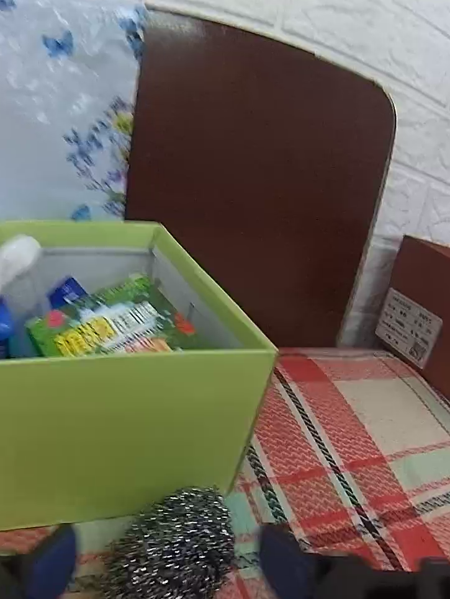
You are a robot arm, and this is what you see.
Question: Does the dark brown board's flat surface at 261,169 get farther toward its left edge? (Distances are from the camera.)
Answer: Nope.

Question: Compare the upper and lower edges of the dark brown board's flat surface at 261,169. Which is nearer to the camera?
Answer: Upper.

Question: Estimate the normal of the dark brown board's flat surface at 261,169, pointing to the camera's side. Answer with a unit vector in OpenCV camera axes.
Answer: (0.40, 0.38, -0.83)

